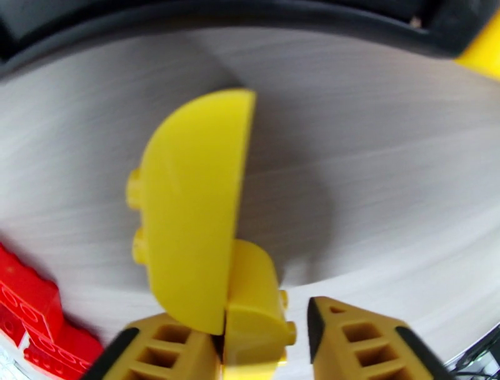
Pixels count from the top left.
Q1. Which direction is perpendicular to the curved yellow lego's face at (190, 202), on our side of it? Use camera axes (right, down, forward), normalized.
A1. (-0.02, 0.39, -0.92)

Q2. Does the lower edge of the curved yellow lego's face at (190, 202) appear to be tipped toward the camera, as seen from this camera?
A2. No

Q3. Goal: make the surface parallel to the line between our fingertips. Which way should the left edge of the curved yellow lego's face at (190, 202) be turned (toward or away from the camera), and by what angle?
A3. 0 deg

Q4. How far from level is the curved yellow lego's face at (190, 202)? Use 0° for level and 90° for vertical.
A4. 5 deg

